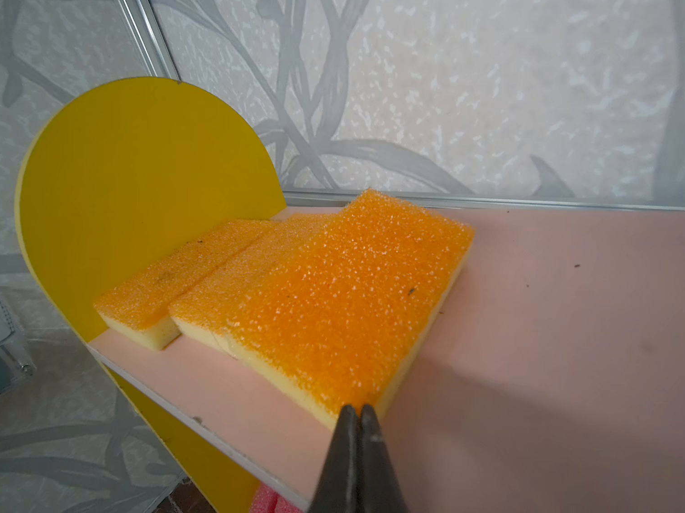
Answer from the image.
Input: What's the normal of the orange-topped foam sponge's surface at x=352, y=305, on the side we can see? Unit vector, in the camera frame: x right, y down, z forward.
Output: x=-0.09, y=-0.74, z=-0.67
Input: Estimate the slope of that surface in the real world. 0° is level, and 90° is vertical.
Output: 16°.
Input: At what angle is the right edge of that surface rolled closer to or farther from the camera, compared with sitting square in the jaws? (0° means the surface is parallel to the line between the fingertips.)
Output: Closer to the camera by 4°.
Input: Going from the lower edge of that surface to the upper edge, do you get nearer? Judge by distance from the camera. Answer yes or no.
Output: No.
